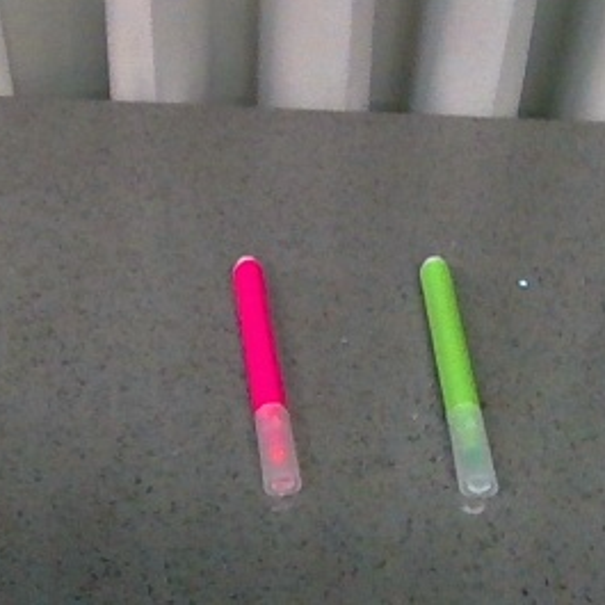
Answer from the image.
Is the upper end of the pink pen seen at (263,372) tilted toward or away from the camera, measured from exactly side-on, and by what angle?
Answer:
away by 41°
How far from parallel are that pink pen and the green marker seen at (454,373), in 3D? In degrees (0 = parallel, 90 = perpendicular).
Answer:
9°
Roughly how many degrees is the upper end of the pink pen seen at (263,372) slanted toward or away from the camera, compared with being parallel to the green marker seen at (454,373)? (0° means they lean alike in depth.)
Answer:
0°
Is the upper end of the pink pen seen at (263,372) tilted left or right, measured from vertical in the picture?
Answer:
left
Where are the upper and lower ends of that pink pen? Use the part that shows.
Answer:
(243,257) and (285,496)
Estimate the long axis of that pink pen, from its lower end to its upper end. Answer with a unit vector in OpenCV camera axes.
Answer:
[-0.16, -0.70, 0.69]
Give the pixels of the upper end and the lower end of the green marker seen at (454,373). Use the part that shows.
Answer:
(431,258) and (480,499)
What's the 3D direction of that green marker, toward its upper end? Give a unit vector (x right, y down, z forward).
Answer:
[-0.01, -0.71, 0.70]
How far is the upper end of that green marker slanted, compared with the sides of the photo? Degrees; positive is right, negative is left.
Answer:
-12
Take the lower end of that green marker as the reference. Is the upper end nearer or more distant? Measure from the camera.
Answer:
more distant
